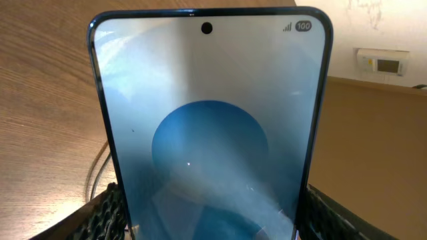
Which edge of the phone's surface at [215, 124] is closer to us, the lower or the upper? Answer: The upper edge.
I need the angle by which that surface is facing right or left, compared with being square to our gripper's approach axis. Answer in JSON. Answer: {"direction": "left", "degrees": 2}
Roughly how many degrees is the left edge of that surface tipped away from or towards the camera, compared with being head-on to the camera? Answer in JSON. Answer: {"direction": "away", "degrees": 2}
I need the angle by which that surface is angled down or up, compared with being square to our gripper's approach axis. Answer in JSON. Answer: {"direction": "up", "degrees": 5}
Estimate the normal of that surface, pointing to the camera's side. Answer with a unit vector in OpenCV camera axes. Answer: (-0.04, 0.35, -0.94)
